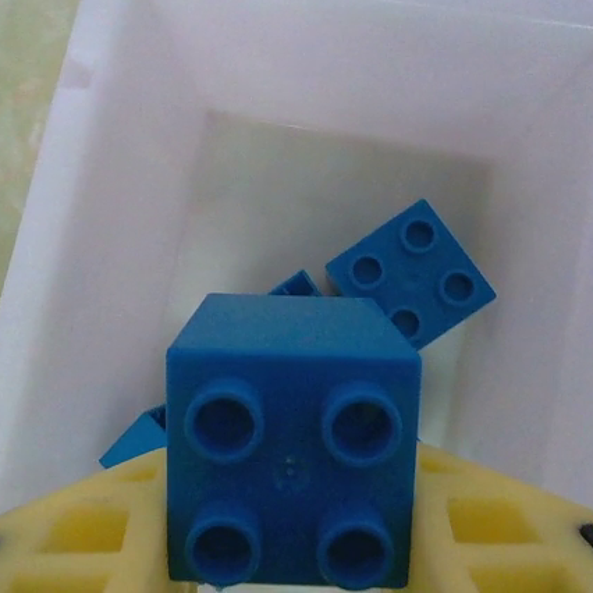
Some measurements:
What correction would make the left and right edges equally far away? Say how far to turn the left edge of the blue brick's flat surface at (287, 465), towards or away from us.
0 deg

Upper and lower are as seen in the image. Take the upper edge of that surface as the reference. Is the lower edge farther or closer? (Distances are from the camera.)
Farther

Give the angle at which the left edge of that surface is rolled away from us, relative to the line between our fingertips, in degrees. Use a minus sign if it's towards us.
1

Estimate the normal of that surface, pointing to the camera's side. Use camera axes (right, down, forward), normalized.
x=0.02, y=0.17, z=-0.99

